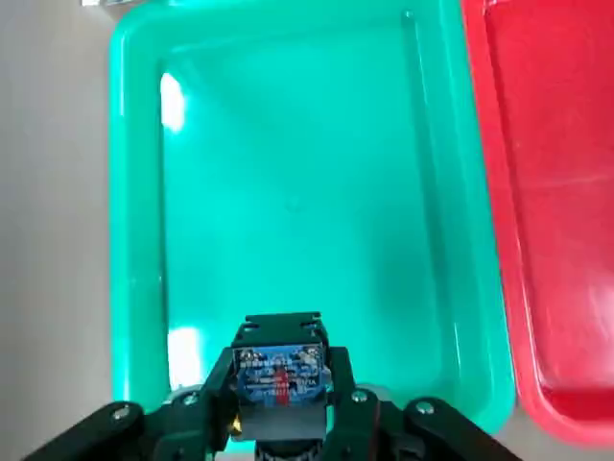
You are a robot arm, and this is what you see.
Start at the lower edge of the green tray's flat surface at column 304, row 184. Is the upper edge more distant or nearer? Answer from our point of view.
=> More distant
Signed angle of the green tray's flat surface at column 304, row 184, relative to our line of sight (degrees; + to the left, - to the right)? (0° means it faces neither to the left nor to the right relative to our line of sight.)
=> 9
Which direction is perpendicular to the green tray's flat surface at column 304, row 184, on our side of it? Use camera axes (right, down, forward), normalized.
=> [-0.14, -0.13, -0.98]
